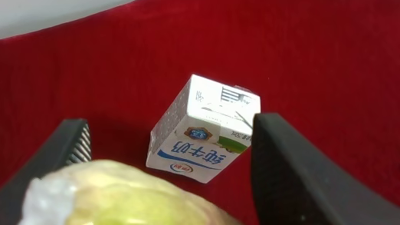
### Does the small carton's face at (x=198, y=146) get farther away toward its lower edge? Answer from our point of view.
Yes.

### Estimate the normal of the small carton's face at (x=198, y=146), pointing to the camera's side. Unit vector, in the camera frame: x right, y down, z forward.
[-0.06, 0.85, -0.52]

